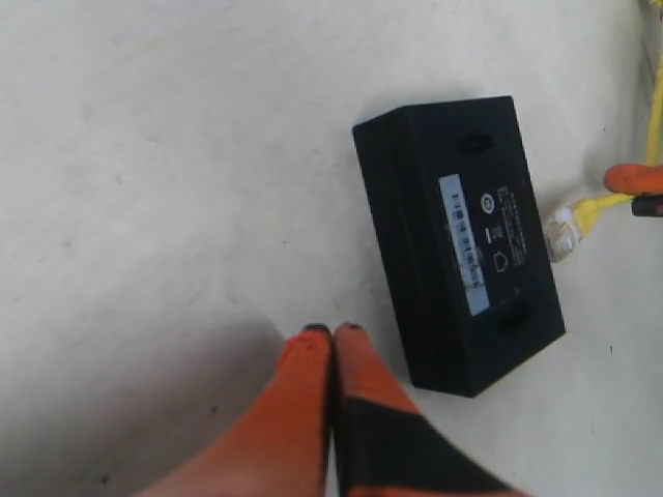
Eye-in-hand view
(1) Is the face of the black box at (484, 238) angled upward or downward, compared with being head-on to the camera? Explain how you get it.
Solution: Normal (right, down, forward): [0.59, -0.08, -0.80]
Result: Upward
